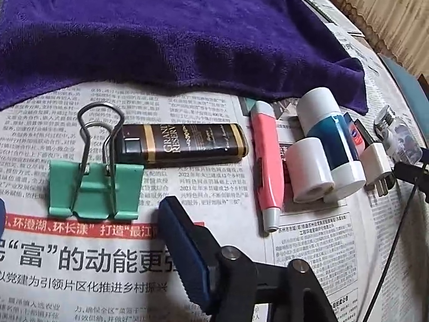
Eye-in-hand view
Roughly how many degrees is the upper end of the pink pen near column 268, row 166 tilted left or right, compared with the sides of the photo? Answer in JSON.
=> {"direction": "left", "degrees": 5}
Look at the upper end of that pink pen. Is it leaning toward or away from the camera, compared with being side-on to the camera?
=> Away
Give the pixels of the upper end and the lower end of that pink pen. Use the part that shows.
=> column 259, row 100 and column 270, row 232
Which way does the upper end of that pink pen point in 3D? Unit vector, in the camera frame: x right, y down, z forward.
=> (0.00, -0.86, 0.51)
